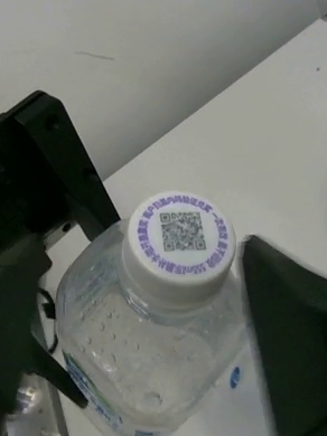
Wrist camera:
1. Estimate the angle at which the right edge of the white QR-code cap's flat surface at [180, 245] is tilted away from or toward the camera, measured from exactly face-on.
11° away from the camera.
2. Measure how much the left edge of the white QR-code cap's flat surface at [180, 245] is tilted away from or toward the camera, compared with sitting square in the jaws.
6° toward the camera.
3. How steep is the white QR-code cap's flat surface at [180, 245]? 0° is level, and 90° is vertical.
35°.
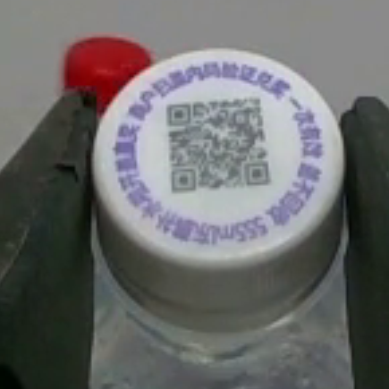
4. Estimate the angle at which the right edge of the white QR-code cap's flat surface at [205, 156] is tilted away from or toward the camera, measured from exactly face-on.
5° toward the camera.
